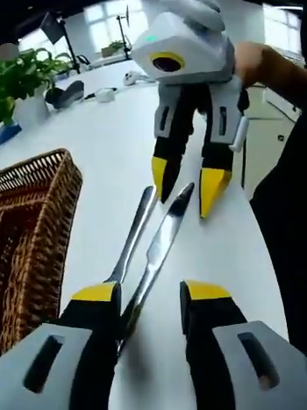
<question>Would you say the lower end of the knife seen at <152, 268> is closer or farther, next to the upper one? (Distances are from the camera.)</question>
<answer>closer</answer>
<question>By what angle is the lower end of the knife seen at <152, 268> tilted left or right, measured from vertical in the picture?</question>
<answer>left by 23°</answer>
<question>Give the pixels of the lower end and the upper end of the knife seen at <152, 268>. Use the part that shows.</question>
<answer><113, 352> and <186, 180></answer>
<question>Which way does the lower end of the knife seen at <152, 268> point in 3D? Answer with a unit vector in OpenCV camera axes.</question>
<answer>x=-0.36, y=0.76, z=-0.54</answer>
